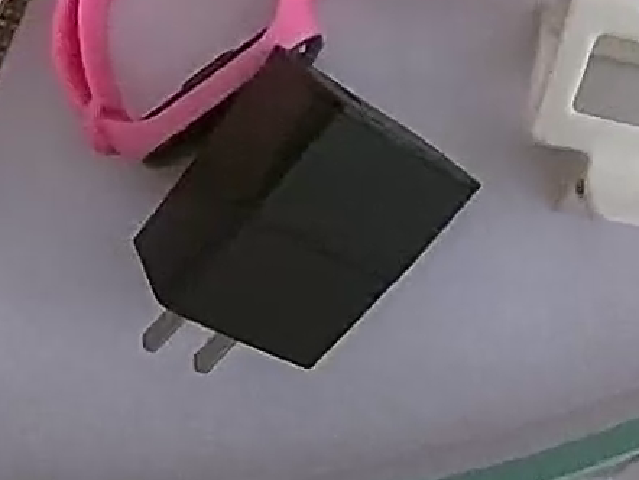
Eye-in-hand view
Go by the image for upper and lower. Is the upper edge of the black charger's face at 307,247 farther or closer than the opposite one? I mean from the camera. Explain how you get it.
Normal (right, down, forward): x=0.15, y=0.48, z=-0.86
Result: Closer
